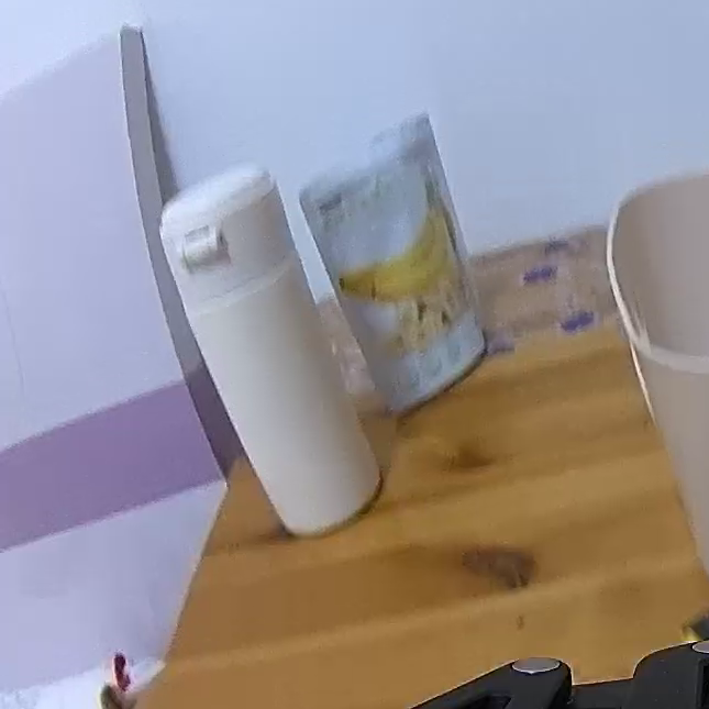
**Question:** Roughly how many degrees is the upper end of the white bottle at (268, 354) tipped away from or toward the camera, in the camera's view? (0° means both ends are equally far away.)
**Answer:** Toward the camera by 22°

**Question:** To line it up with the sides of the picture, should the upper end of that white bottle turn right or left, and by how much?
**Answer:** Turn it right by 20°

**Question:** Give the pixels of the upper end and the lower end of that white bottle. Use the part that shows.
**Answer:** (213, 177) and (342, 526)

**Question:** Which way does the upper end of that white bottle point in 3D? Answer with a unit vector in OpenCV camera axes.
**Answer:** (-0.32, -0.86, -0.40)

